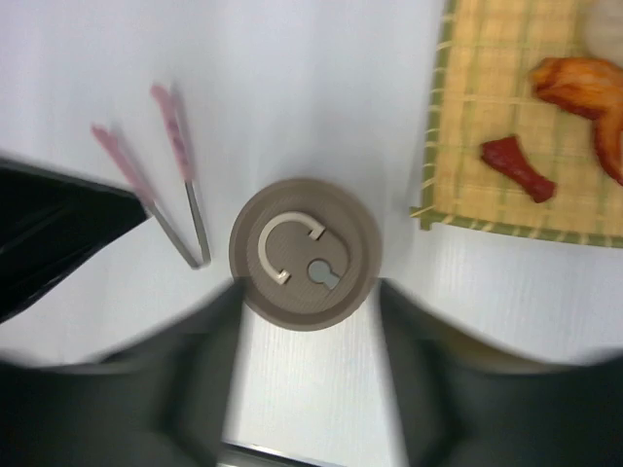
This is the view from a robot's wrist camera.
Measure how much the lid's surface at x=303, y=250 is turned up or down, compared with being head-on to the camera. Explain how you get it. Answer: Normal (right, down, forward): x=-0.29, y=-0.01, z=-0.96
Result: Down by 2°
